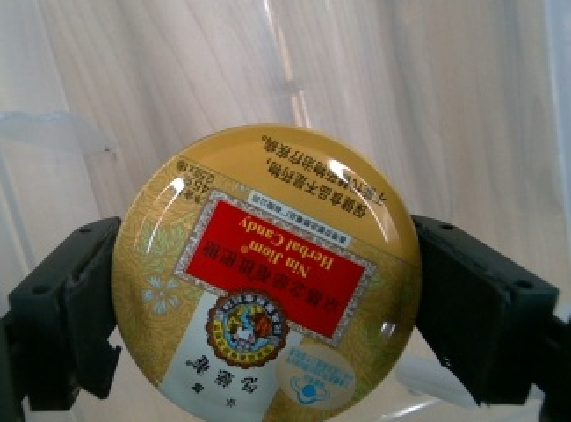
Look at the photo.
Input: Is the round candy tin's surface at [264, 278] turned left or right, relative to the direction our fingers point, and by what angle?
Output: 0°
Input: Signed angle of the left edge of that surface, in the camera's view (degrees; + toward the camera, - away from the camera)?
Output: 5
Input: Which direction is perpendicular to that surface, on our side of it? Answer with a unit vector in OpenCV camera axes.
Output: (0.15, 0.07, -0.99)
